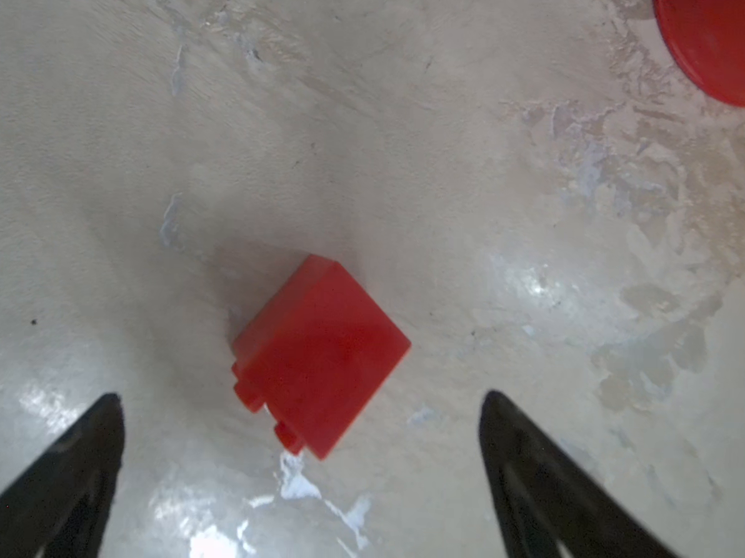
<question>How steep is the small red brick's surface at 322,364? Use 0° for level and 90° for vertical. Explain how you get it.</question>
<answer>Normal (right, down, forward): x=0.35, y=0.11, z=-0.93
Up: x=0.36, y=0.11, z=-0.93
Result: 0°</answer>
